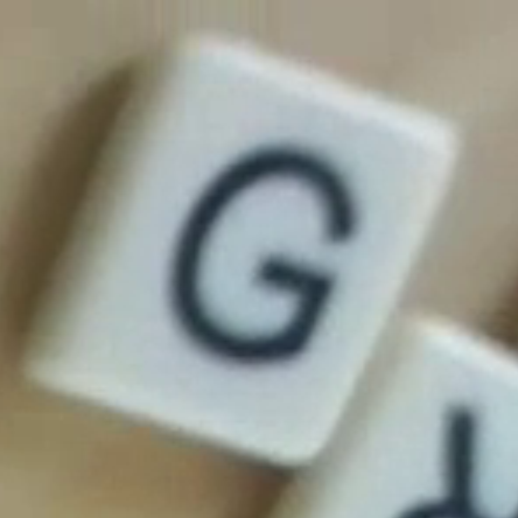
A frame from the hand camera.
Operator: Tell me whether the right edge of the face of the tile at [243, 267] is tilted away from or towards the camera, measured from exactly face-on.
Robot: away from the camera
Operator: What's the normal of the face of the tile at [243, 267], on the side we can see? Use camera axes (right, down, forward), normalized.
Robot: [0.47, 0.05, -0.88]
